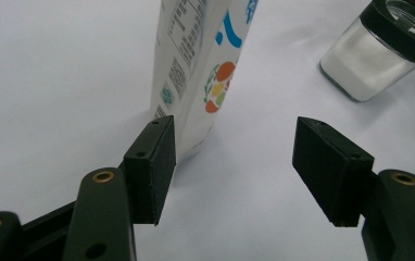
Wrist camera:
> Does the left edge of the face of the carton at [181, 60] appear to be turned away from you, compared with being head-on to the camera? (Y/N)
Y
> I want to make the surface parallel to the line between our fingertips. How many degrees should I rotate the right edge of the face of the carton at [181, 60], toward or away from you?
turn it away from me by 54 deg
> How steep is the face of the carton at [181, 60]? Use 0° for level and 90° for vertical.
81 deg
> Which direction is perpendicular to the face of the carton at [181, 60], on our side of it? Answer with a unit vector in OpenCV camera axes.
(-0.82, 0.20, -0.54)
